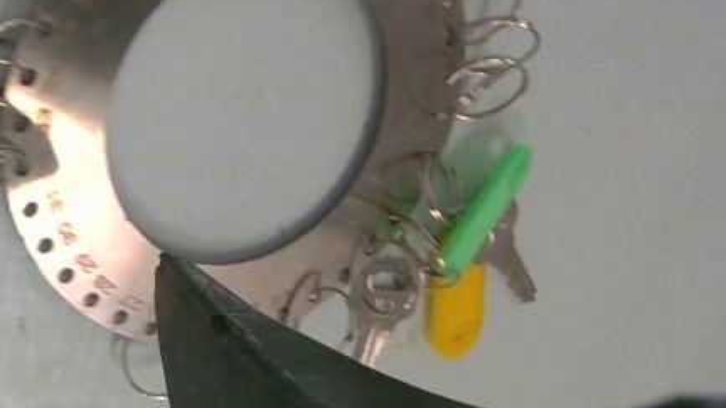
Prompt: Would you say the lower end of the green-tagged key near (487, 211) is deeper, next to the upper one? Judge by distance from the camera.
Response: no

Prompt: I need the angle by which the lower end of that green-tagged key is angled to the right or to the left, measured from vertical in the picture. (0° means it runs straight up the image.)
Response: to the left by 33°

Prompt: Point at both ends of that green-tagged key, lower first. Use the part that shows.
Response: (446, 272) and (529, 147)

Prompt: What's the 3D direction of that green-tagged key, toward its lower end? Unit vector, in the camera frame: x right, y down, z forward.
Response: x=-0.51, y=0.86, z=-0.11

